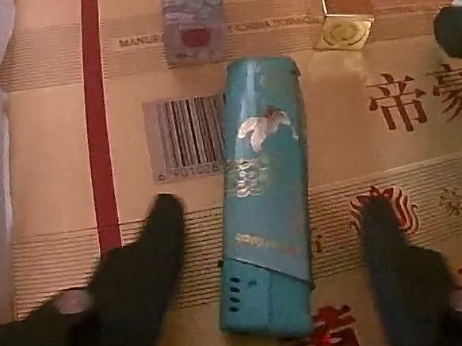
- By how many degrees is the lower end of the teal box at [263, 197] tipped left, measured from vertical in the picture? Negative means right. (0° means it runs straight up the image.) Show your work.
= Ends: lower [265, 337]; upper [262, 56]
Result: -1
